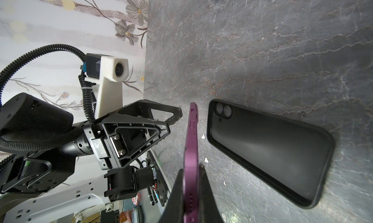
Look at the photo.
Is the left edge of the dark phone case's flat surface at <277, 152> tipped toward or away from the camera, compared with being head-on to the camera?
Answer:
away from the camera
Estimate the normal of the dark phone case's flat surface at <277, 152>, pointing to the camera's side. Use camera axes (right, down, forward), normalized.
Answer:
x=-0.85, y=0.05, z=-0.52
